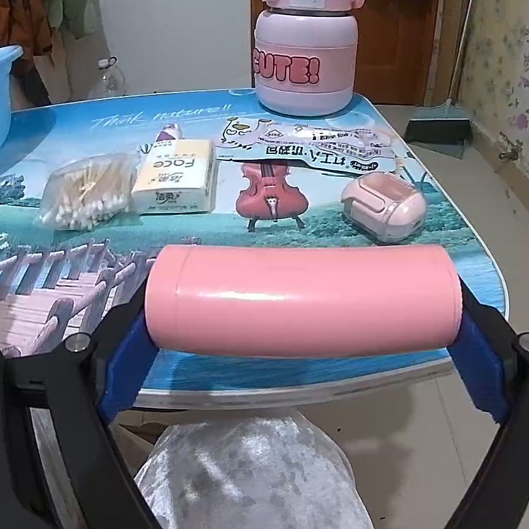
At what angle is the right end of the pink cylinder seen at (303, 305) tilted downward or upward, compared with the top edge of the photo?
0 degrees.
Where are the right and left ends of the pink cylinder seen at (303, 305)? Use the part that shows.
(461, 297) and (145, 295)
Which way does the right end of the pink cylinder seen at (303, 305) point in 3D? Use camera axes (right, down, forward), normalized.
(1.00, 0.02, -0.09)
